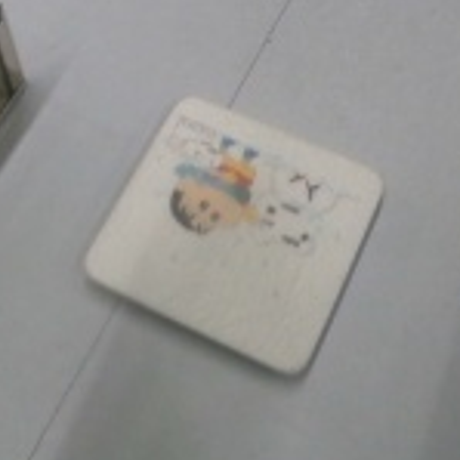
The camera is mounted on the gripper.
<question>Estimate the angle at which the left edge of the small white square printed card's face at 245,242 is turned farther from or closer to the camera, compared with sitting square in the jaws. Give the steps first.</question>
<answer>Normal (right, down, forward): [0.06, -0.40, -0.92]
Line between the fingertips: [1.00, 0.00, 0.08]
Result: 1° farther</answer>
